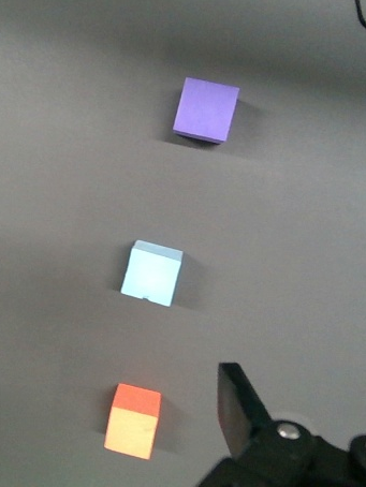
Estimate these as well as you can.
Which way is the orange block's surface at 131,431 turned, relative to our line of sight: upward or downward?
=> downward
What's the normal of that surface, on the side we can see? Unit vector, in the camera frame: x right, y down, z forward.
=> [0.02, 0.19, -0.98]
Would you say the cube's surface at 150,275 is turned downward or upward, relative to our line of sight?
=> downward
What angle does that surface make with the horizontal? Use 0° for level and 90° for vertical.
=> 3°
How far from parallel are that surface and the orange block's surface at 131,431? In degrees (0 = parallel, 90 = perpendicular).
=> 4°
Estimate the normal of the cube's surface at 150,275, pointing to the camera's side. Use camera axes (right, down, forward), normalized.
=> [0.01, 0.11, -0.99]
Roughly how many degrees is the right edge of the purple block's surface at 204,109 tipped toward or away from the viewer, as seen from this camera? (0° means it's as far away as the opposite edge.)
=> 0°
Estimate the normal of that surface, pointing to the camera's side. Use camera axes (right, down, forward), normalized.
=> [-0.04, 0.28, -0.96]
